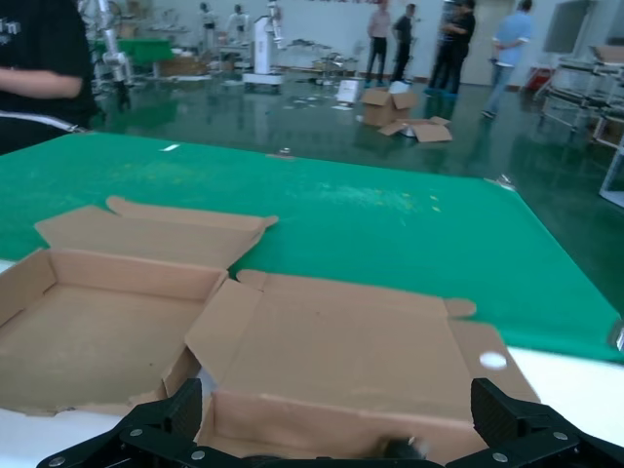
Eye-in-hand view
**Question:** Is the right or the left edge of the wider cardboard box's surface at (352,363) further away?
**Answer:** Right.

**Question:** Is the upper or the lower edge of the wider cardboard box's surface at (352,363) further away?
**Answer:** Upper.

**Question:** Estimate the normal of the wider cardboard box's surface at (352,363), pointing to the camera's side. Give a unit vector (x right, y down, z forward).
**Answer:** [0.09, -0.93, -0.36]

